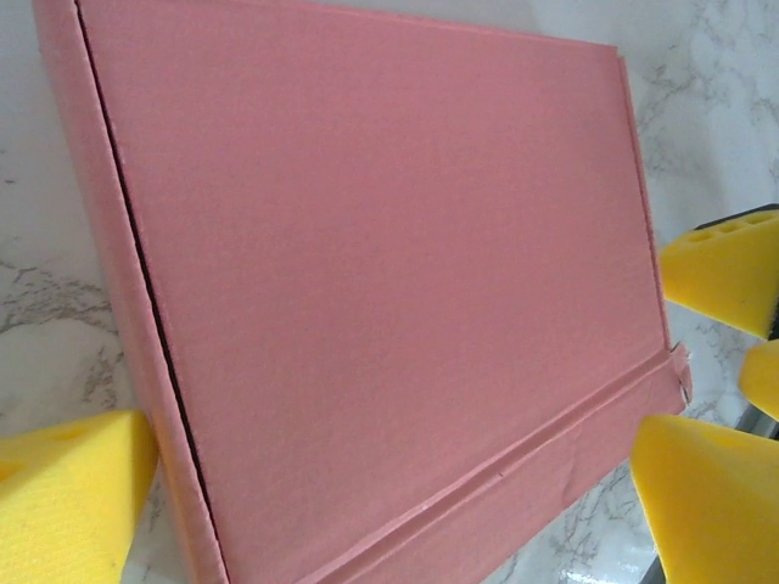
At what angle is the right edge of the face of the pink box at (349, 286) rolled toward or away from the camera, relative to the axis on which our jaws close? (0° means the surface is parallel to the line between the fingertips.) away by 34°
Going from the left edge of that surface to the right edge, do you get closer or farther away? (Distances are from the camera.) farther away
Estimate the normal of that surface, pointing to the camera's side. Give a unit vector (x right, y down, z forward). (0.55, -0.06, -0.83)
